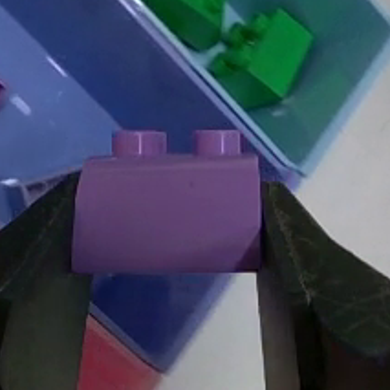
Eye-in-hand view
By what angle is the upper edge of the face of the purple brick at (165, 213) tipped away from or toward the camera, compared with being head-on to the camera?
9 degrees away
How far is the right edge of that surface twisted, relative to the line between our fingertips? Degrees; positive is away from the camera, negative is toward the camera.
-1
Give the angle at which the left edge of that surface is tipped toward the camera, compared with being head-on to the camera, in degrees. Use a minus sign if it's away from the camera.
-4
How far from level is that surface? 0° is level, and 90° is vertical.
31 degrees
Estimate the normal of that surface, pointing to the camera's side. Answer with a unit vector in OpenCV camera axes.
[-0.03, -0.19, -0.98]
